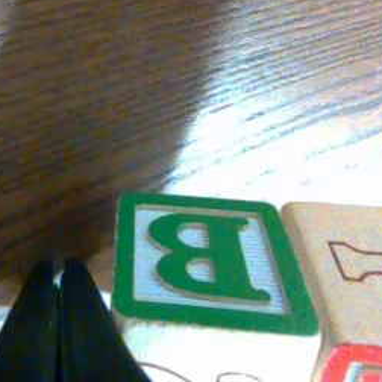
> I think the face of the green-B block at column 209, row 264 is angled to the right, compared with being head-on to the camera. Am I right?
Yes.
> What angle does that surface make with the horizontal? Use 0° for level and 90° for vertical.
88 deg.
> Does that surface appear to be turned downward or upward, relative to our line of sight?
Up.
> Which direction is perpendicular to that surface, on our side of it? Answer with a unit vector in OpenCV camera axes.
x=0.12, y=-0.80, z=-0.58
